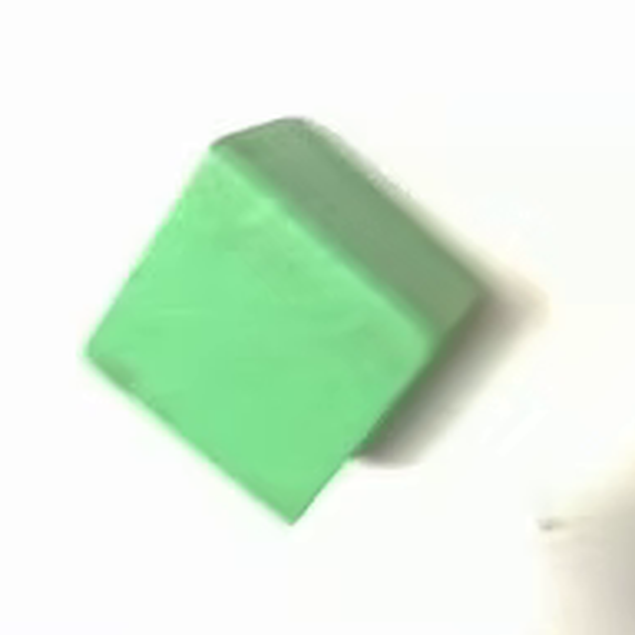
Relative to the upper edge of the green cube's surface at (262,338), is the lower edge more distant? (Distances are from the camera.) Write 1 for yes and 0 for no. 1
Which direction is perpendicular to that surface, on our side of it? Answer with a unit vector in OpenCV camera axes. x=-0.21, y=0.21, z=-0.95
